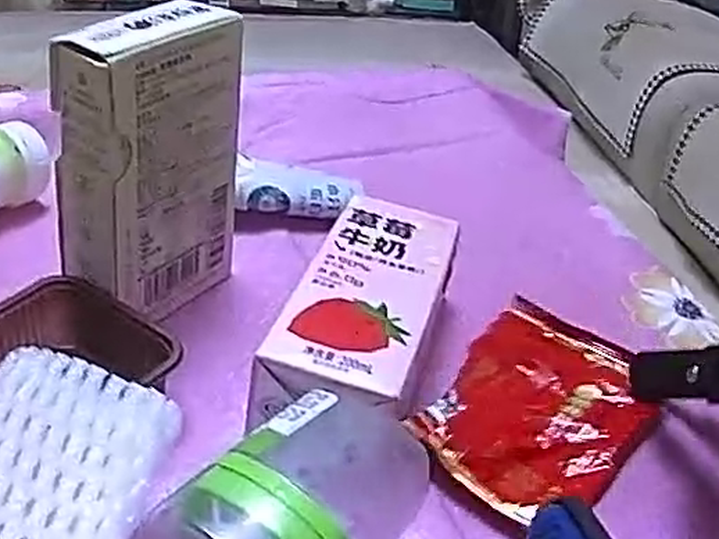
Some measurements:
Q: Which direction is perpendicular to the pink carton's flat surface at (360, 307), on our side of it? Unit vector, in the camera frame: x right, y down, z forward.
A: x=0.17, y=-0.83, z=-0.53
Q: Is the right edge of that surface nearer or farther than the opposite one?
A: farther
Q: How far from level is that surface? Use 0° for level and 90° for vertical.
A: 2°
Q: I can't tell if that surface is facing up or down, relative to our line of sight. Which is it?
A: up
